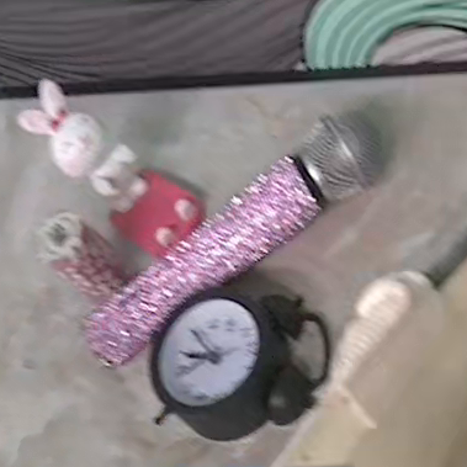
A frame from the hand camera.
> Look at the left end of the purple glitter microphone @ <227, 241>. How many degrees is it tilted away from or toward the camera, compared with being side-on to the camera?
Away from the camera by 6°
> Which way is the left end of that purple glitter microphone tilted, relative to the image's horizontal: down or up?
Down
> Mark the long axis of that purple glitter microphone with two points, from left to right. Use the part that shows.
<90, 348> and <369, 131>
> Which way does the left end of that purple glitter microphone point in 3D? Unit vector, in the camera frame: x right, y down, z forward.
x=-0.81, y=0.57, z=0.08
